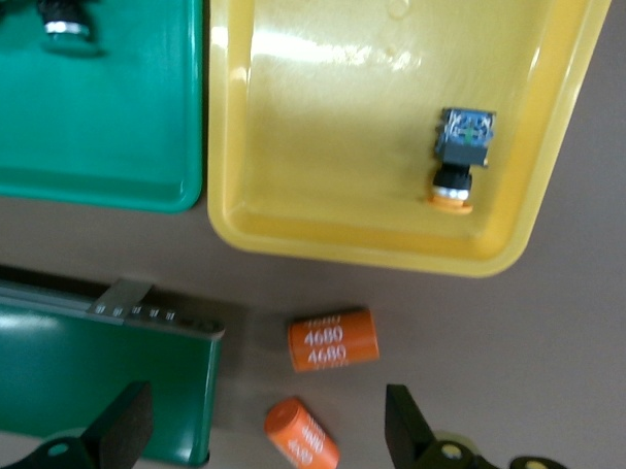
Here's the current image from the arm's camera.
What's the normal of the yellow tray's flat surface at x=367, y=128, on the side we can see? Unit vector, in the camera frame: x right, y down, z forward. x=-0.02, y=0.34, z=-0.94
